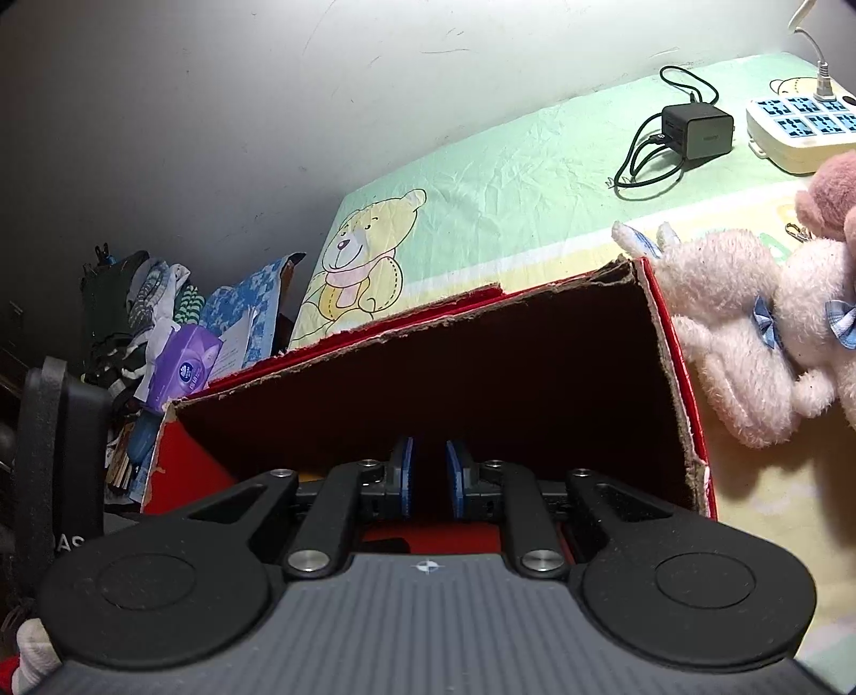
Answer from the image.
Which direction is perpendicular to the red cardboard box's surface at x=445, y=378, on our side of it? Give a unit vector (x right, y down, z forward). [-0.11, 0.76, -0.64]
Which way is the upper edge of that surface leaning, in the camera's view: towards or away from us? towards
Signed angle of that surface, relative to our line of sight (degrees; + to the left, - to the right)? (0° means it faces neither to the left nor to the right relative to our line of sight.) 8
